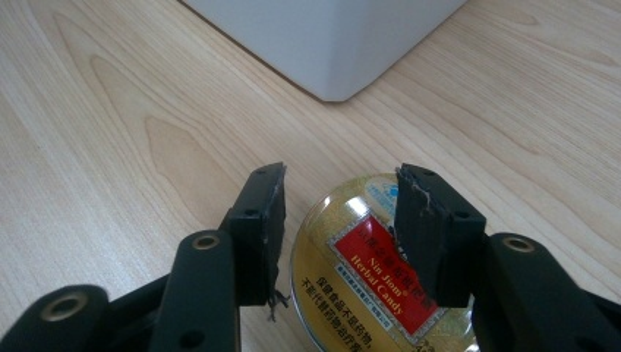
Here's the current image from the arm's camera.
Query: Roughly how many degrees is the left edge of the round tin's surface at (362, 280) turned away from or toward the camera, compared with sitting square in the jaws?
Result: 1° toward.
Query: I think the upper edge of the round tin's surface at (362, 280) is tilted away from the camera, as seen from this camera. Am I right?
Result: Yes.
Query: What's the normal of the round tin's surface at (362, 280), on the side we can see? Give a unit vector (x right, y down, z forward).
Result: (0.03, -0.48, -0.88)
